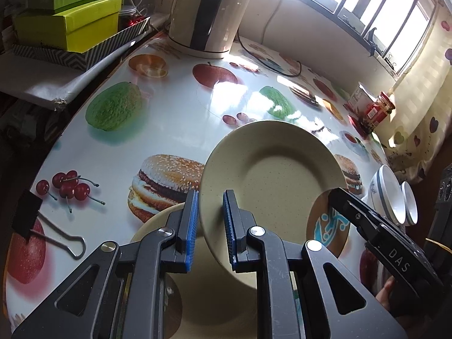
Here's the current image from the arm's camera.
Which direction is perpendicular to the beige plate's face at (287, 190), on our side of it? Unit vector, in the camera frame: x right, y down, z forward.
[0.26, -0.30, -0.92]
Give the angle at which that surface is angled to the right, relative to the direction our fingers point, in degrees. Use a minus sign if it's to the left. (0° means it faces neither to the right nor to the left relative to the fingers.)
12
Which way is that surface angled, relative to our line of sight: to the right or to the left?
To the right
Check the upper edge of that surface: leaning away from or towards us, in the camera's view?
Away from us
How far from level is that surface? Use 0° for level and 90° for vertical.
12 degrees
